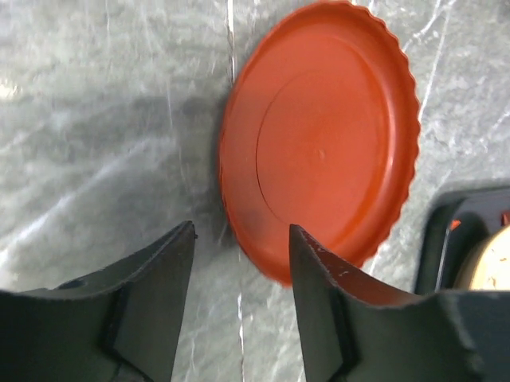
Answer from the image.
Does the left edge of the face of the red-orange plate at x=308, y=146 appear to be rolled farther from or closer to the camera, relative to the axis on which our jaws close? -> Closer.
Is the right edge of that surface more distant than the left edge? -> Yes.
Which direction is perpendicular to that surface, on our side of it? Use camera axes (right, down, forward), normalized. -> [0.55, 0.18, -0.82]
